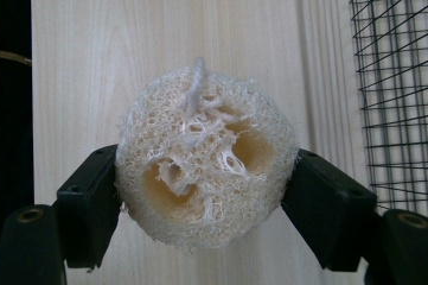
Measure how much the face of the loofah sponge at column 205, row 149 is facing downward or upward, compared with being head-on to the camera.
down by 2°

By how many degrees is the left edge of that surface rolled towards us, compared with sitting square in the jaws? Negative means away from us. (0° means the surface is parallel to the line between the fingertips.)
1

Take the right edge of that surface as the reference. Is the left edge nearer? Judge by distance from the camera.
yes

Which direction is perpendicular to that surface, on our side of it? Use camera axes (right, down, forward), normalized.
(0.17, 0.01, -0.98)

